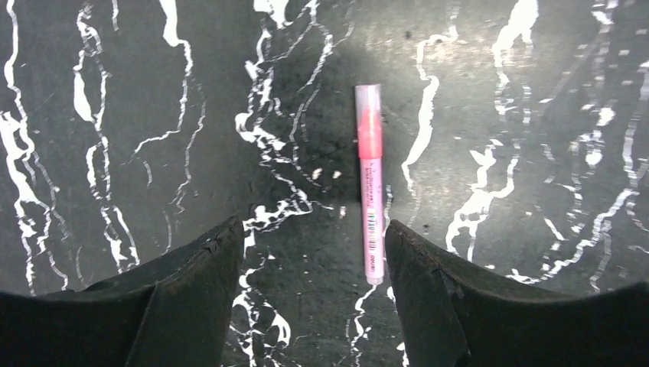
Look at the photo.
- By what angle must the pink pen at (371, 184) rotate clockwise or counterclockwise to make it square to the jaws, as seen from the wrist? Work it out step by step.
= Ends: upper (367, 84); lower (375, 284)
Axis, lower to upper (right, down, forward): (-0.08, -0.94, -0.33)
Fingers: (-0.01, -0.76, 0.65)
Result: Turn it clockwise by 6 degrees
